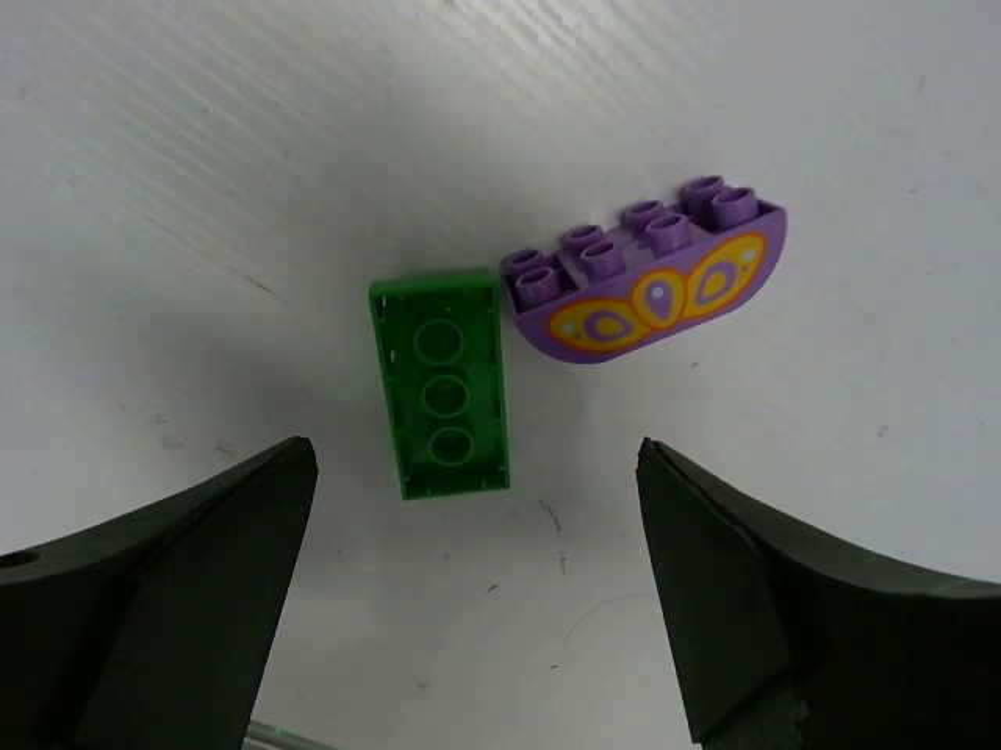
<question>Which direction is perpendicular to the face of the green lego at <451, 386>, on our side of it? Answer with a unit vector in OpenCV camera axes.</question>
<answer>[0.10, 0.45, -0.89]</answer>
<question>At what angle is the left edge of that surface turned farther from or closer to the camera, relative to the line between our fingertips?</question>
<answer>6° closer to the camera</answer>
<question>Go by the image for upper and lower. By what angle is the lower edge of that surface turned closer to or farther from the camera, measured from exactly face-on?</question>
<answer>28° farther from the camera</answer>
